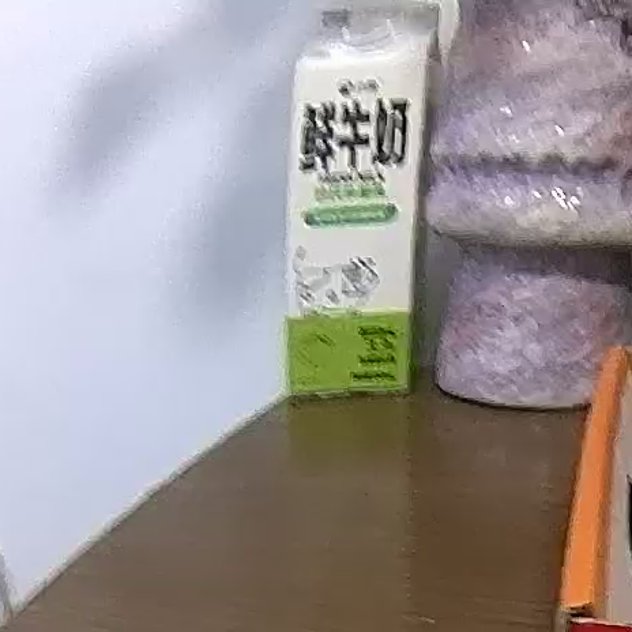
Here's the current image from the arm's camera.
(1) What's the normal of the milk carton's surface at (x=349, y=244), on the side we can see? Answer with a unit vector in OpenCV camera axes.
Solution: [-0.22, 0.19, -0.96]
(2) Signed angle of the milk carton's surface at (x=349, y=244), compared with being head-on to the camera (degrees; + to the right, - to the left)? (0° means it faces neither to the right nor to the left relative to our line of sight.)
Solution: -11
